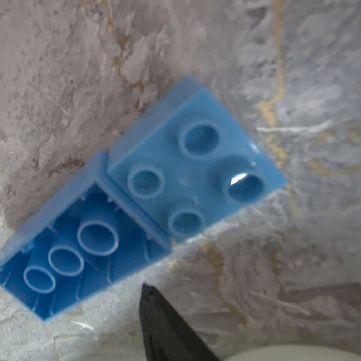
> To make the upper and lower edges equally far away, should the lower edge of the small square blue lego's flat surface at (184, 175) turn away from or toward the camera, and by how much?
Turn it toward the camera by 26 deg.
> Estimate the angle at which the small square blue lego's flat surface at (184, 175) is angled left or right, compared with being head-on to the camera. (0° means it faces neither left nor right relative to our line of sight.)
Right by 8 deg.
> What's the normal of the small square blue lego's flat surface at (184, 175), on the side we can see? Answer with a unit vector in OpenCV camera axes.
[0.11, 0.46, -0.88]
